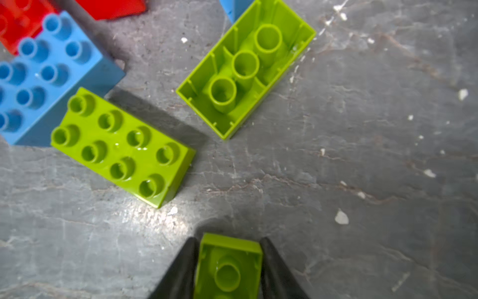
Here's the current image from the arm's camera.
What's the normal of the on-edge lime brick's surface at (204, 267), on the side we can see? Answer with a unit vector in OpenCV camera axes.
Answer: (0.09, -0.10, -0.99)
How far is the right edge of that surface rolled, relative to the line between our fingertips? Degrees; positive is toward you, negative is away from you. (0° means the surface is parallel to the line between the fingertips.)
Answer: -1
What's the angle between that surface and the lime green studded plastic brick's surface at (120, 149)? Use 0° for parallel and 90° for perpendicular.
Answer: 3°
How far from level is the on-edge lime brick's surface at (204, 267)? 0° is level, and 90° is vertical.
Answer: 5°
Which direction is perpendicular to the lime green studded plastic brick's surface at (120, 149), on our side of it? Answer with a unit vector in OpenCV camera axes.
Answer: (0.04, -0.07, -1.00)
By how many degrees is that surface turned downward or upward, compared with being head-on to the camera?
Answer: 5° up
